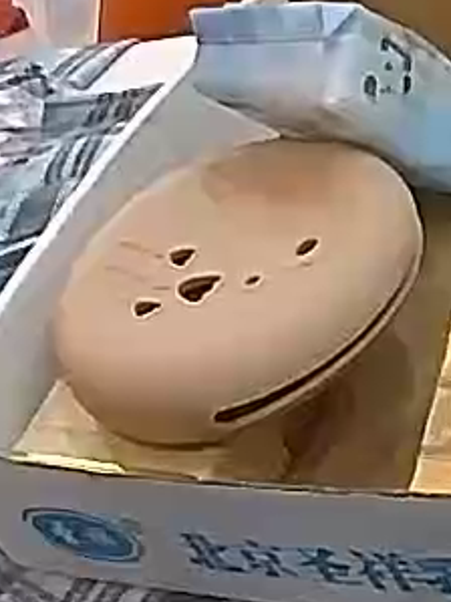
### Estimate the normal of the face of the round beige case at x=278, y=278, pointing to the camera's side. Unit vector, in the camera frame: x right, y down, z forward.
x=-0.33, y=-0.71, z=-0.62

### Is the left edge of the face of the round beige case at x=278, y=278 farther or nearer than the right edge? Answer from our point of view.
farther

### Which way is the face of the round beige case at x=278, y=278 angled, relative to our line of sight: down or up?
up

